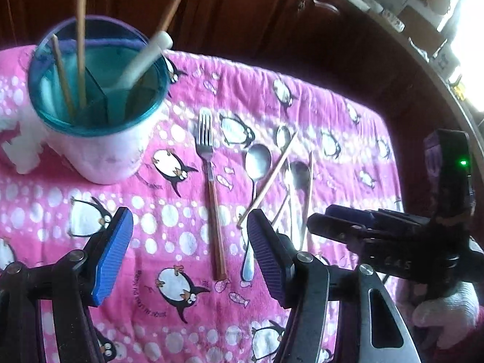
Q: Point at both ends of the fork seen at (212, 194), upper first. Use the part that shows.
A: (199, 108) and (222, 280)
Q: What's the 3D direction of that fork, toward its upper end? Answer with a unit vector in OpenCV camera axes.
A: [-0.19, -0.89, 0.41]
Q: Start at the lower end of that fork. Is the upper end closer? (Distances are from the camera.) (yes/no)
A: no
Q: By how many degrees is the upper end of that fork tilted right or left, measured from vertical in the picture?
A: 7 deg left
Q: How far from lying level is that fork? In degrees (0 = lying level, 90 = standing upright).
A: 1 deg
